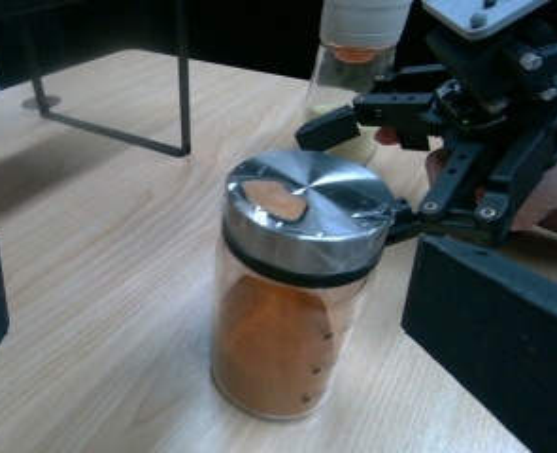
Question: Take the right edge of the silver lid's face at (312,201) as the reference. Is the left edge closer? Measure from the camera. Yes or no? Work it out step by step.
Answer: Normal (right, down, forward): [0.17, -0.78, -0.60]
Result: yes

